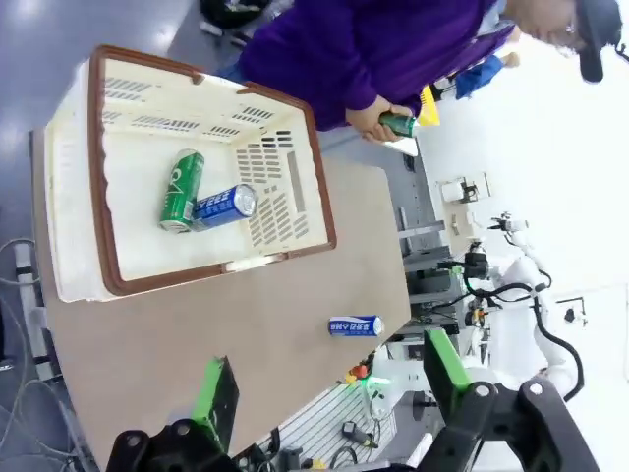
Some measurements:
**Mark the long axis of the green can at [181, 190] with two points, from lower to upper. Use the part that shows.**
[172, 232] and [192, 149]

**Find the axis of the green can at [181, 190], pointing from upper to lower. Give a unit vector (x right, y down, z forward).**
(-0.07, 0.93, -0.35)

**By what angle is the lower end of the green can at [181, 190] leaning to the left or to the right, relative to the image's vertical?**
left by 13°

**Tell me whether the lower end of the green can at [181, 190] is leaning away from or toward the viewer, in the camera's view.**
toward

